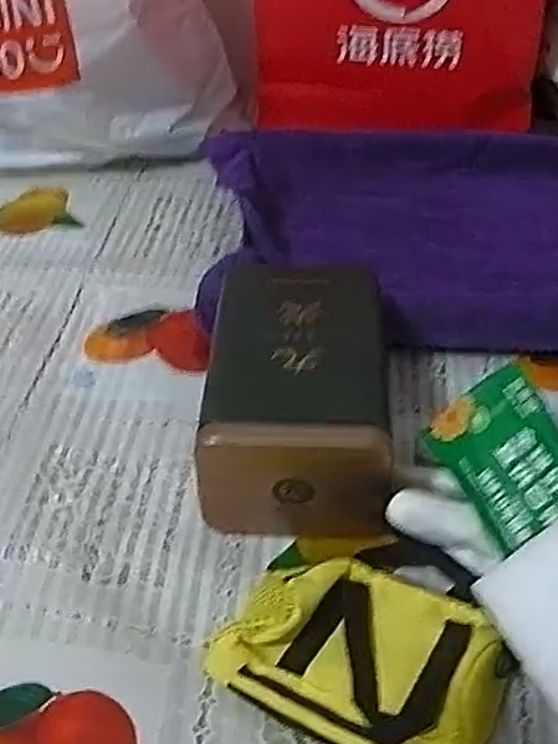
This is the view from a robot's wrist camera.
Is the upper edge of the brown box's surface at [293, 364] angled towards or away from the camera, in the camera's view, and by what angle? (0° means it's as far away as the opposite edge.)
47° away from the camera.
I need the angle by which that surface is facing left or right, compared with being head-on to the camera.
0°.
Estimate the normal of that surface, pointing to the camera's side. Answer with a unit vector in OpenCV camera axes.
x=-0.01, y=-0.72, z=-0.69
